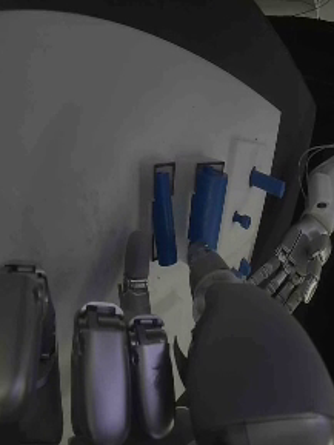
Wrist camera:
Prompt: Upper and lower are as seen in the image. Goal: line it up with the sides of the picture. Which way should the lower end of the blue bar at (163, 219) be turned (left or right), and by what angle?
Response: Turn it 4° left.

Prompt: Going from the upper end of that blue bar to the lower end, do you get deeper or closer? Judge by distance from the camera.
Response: Deeper.

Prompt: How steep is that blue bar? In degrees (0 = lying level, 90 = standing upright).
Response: 11°.

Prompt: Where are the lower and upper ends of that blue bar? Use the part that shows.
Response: (167, 265) and (160, 171)

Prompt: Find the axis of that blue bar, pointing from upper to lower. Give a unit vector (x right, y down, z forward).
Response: [0.08, 0.97, 0.21]

